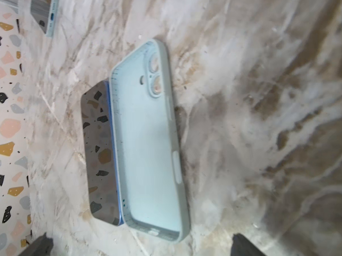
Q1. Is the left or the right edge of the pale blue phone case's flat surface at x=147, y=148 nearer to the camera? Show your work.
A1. Normal (right, down, forward): (-0.65, 0.01, -0.76)
Result: right

